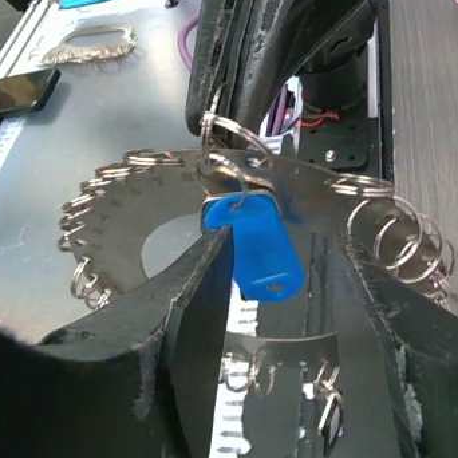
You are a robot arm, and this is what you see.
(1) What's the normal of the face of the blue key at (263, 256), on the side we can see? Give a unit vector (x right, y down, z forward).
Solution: x=-0.09, y=0.60, z=-0.79
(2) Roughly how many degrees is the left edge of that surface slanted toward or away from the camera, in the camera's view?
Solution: away by 3°
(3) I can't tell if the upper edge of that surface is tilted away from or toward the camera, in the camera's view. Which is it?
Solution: toward
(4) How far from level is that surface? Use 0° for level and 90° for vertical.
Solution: 70°
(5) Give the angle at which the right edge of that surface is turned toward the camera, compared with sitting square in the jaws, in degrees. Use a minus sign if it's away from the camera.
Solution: -1
